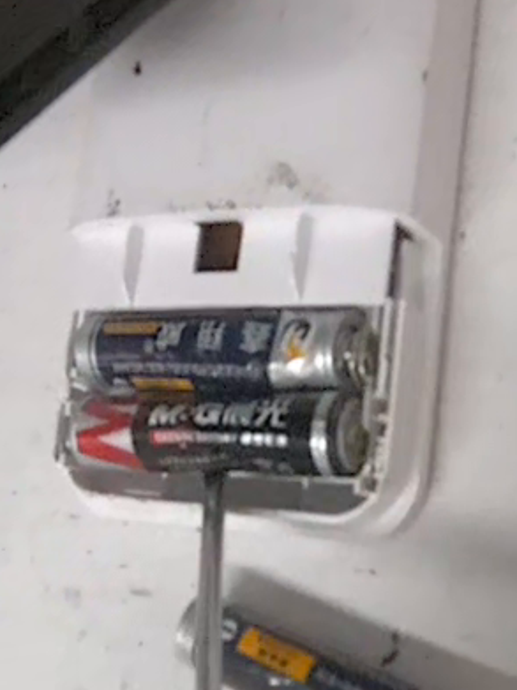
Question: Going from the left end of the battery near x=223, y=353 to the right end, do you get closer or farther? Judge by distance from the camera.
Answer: Closer.

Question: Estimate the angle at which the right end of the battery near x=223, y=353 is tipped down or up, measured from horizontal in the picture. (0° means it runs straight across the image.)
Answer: 0°.

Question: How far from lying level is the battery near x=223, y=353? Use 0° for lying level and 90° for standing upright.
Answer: 1°.

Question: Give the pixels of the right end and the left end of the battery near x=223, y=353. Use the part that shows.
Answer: x=376, y=352 and x=71, y=353

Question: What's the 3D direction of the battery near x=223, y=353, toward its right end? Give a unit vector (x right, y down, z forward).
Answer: [0.89, -0.01, -0.46]

